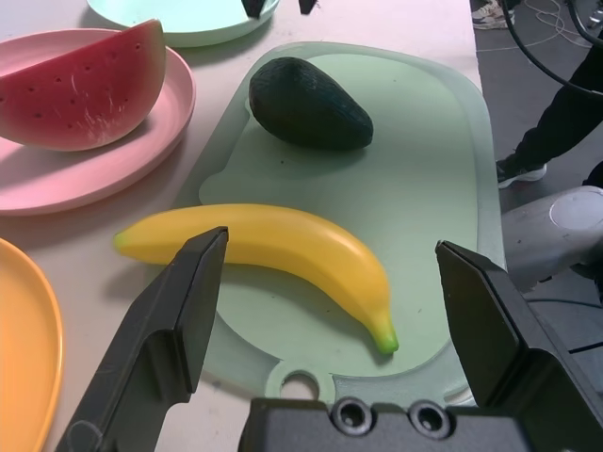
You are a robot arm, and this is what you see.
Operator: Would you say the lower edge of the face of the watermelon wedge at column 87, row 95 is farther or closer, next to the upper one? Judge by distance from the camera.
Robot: Farther
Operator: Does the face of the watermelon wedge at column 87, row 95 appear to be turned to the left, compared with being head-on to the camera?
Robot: No
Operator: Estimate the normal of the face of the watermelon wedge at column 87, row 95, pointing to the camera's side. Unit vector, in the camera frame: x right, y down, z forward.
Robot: x=0.59, y=0.53, z=-0.61
